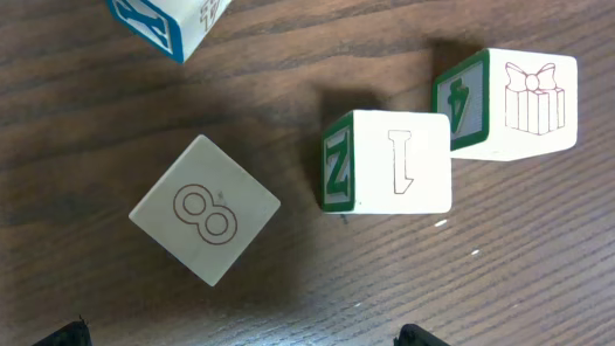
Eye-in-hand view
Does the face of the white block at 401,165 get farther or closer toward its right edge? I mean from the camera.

farther

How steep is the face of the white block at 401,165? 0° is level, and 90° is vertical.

2°

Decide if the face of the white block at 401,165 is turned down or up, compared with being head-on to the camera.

up

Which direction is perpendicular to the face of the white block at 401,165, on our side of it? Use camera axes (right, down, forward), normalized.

[0.25, -0.13, -0.96]

